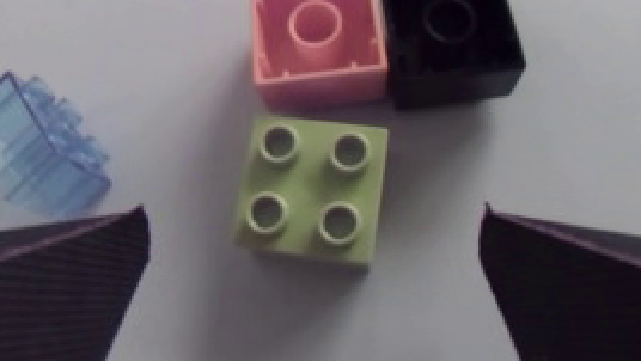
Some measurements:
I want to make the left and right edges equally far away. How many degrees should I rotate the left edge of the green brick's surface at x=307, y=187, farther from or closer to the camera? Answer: turn it closer to the camera by 5°
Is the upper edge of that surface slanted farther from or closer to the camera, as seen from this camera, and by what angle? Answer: farther by 11°
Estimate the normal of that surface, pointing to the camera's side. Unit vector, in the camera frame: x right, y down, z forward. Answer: x=-0.07, y=-0.20, z=-0.98
